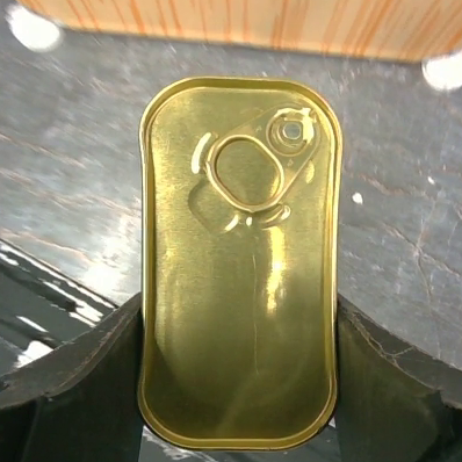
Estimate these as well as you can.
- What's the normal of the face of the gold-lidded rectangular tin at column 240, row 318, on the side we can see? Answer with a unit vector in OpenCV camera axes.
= x=-0.02, y=-0.21, z=-0.98
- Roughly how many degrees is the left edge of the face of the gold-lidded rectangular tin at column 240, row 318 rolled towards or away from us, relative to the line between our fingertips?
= 0 degrees
